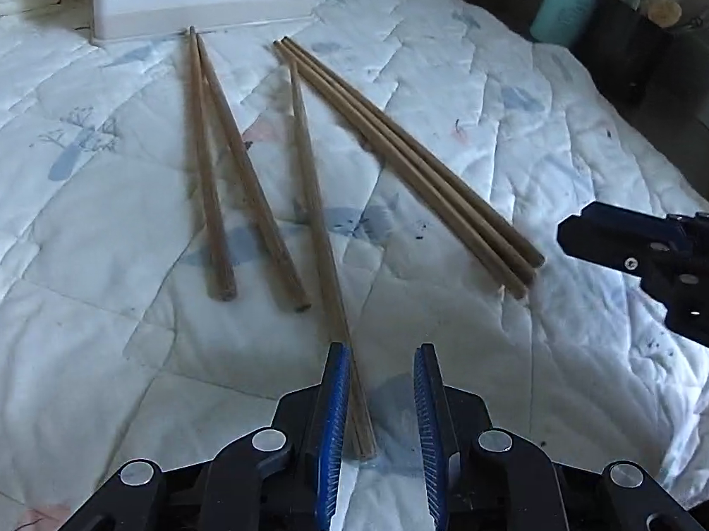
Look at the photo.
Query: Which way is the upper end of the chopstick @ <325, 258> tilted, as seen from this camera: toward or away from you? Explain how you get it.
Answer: Ends: upper <289, 56>; lower <371, 458>
Axis, lower to upper (right, down, forward): [-0.20, -0.82, 0.54]
Result: away
